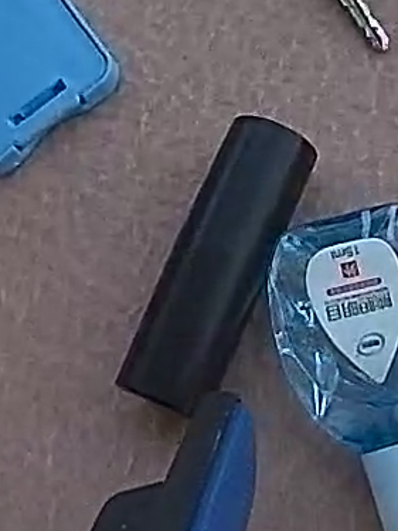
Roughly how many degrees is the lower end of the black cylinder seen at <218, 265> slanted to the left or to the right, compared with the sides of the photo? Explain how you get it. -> Ends: lower <158, 407>; upper <281, 123>
Result: 23 degrees to the left
